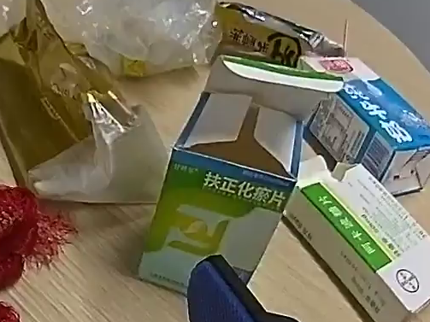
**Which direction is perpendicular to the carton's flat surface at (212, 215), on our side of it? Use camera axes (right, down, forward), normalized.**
x=-0.10, y=0.56, z=-0.82

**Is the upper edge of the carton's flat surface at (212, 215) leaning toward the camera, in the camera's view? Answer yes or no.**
yes

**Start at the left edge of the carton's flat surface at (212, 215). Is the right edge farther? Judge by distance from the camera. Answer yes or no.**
no

